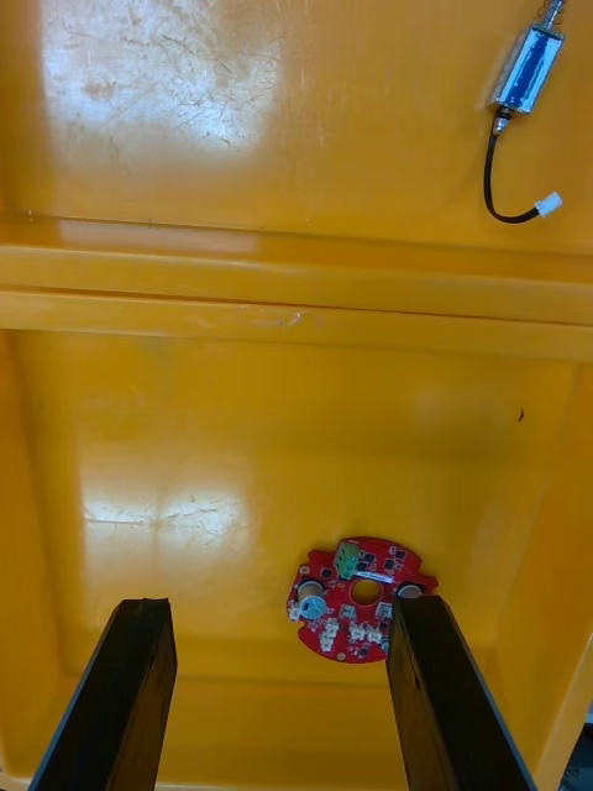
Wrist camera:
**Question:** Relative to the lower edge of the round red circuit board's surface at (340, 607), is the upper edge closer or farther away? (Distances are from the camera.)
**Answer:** Closer.

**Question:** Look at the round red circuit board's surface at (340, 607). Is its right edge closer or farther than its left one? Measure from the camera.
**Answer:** Farther.

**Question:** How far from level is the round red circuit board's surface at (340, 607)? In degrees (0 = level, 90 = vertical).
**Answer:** 11°.

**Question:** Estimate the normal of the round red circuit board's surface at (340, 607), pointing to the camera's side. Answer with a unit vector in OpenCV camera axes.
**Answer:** [0.08, 0.21, -0.97]

